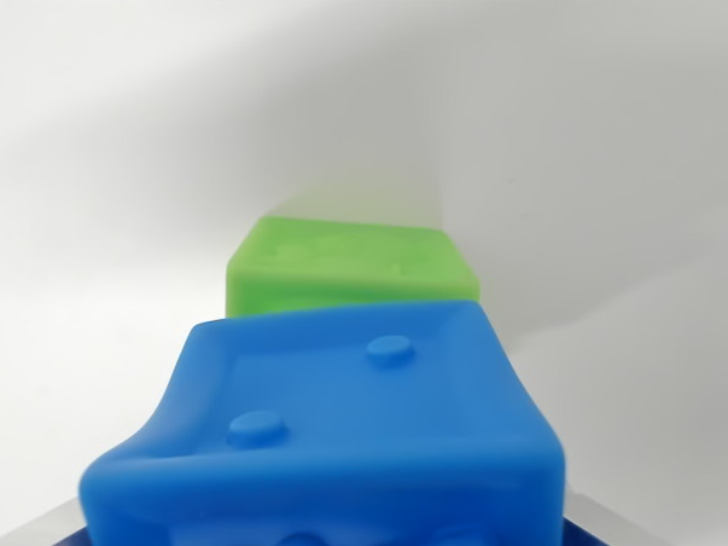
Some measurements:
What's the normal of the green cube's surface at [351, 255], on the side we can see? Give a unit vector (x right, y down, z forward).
[0.08, -0.95, -0.29]

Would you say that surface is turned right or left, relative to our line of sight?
Right

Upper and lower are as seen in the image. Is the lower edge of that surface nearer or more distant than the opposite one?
Nearer

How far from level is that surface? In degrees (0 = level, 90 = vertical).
88 degrees

